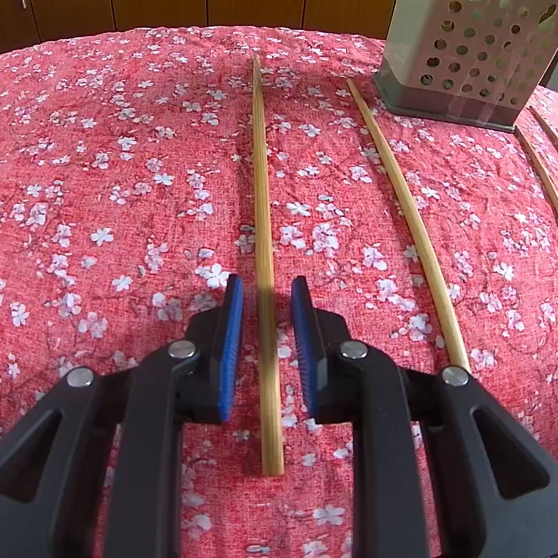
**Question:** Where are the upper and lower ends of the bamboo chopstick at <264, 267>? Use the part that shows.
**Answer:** <256, 55> and <273, 475>

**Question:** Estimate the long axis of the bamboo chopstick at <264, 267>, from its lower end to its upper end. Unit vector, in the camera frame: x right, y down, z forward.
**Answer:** x=-0.06, y=-0.90, z=0.43

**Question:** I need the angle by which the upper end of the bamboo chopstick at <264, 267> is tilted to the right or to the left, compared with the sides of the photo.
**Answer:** left by 2 deg

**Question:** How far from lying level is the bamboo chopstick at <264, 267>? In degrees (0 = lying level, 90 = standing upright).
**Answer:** 0 deg

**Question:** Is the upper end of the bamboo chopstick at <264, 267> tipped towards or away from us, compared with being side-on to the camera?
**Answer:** away

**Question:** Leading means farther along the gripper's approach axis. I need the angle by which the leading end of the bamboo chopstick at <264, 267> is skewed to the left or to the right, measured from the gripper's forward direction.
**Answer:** left by 3 deg

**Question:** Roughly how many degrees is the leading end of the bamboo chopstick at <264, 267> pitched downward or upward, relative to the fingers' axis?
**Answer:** up by 37 deg

